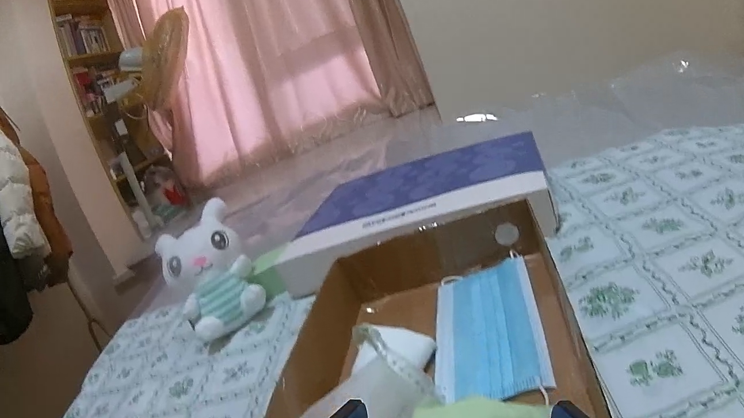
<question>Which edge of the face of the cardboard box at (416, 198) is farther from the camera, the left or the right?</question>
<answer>Left.</answer>
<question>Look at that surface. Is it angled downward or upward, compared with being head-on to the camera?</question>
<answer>Up.</answer>
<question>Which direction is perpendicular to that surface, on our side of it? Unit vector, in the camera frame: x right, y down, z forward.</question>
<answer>(-0.39, -0.87, -0.30)</answer>
